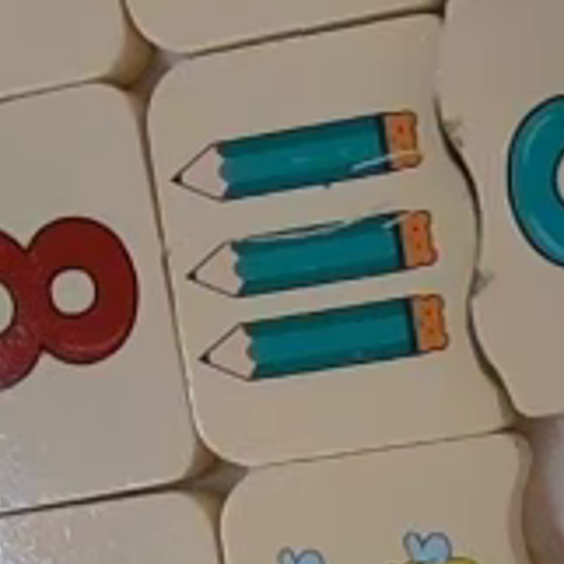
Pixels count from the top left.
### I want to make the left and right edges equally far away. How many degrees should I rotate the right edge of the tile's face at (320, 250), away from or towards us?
Turn it 20° away from us

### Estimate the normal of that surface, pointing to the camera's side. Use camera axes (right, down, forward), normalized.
x=-0.36, y=-0.08, z=-0.93

